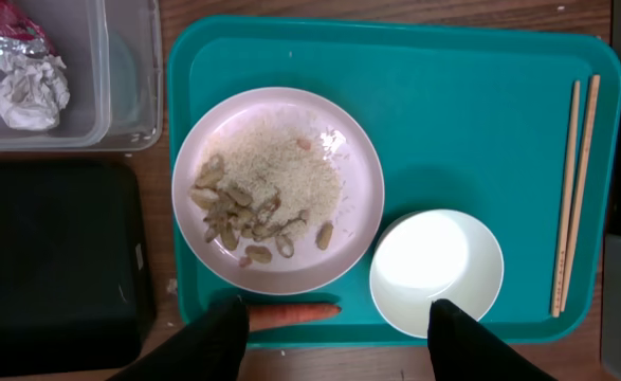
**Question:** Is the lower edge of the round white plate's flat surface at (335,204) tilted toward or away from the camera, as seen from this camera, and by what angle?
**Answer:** 11° away.

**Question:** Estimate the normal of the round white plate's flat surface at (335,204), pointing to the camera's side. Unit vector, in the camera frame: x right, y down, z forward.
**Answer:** (0.00, 0.15, -0.99)

